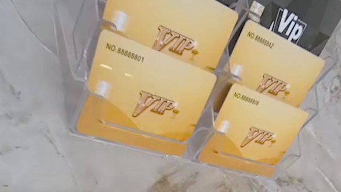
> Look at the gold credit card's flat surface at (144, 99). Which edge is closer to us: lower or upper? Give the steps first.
Normal (right, down, forward): [0.41, 0.41, -0.81]
Result: upper
